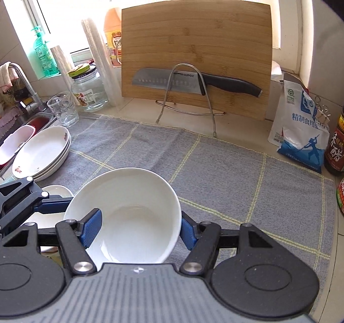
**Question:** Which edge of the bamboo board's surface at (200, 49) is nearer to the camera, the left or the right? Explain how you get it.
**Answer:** Normal (right, down, forward): (-0.43, 0.37, -0.82)
Result: the right edge

